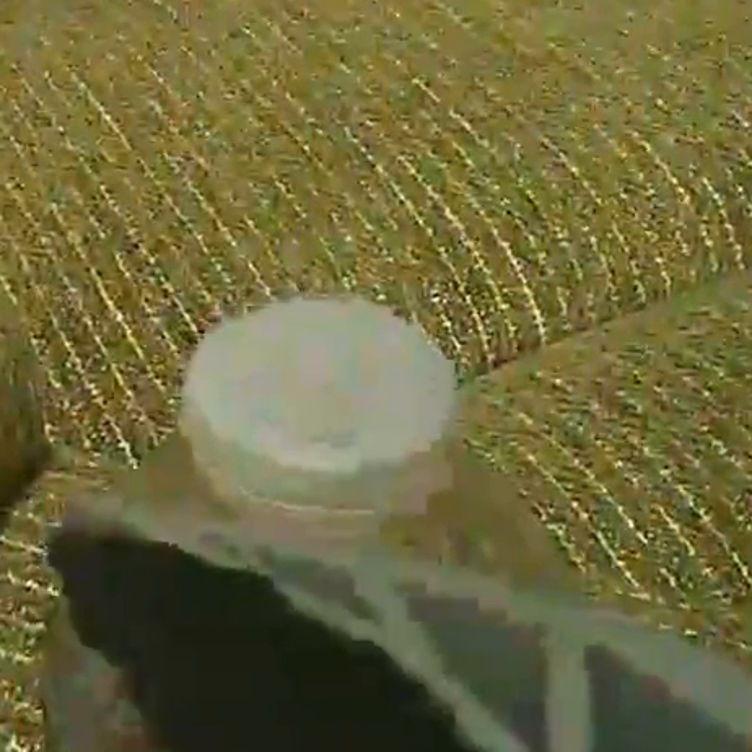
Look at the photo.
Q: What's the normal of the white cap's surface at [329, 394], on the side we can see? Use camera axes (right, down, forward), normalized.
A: (0.04, -0.74, -0.67)
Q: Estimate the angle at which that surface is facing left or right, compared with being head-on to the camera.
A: 2° right
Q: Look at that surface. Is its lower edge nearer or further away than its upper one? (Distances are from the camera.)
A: nearer
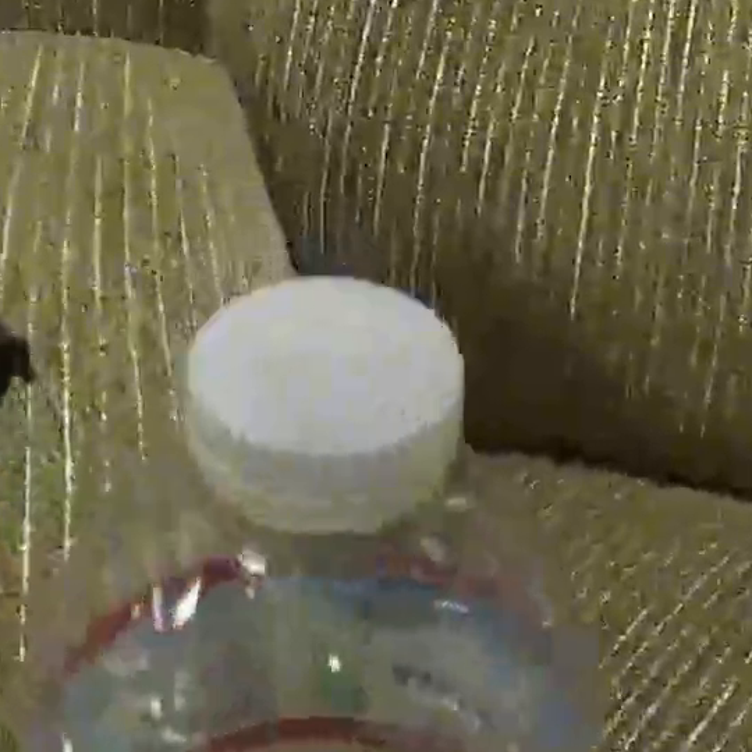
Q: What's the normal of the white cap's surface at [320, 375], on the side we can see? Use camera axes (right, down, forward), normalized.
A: (-0.02, -0.61, -0.79)
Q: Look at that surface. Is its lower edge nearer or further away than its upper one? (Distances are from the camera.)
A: nearer
